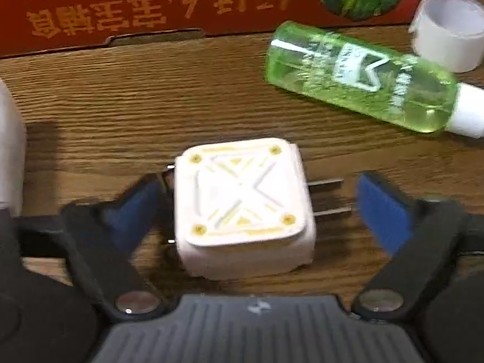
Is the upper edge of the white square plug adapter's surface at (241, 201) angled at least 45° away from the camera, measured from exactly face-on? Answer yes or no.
no
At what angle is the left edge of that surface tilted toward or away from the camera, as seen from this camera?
5° away
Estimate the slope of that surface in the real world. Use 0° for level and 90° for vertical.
1°
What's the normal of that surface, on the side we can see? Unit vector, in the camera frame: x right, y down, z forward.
(-0.07, -0.53, -0.84)
